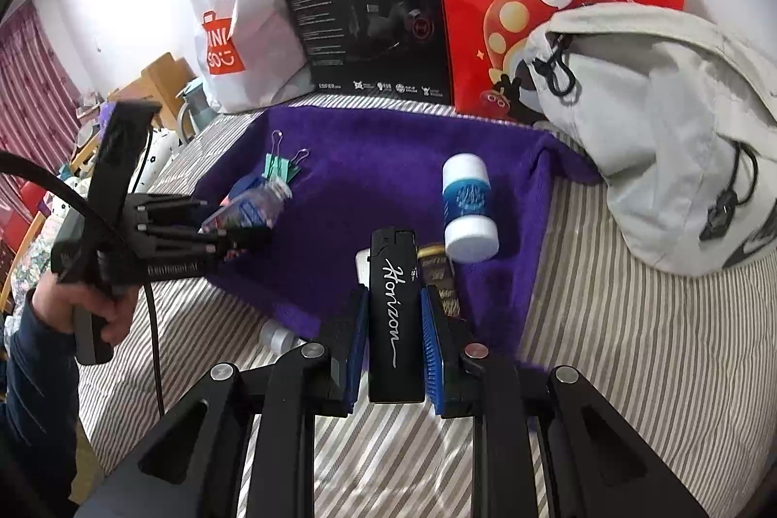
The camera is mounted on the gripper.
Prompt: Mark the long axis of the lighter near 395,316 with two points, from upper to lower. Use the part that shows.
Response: 392,227 and 398,404

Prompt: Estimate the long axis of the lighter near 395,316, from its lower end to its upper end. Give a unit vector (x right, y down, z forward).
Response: x=-0.02, y=-0.89, z=0.46

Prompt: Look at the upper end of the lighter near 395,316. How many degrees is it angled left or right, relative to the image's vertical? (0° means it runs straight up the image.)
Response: 2° left

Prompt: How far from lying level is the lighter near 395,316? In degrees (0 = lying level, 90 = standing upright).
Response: 3°

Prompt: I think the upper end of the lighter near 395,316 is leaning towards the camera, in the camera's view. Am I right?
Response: No

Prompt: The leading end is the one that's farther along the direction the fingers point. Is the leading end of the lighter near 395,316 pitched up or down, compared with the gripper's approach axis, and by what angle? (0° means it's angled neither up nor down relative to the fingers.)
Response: 40° up

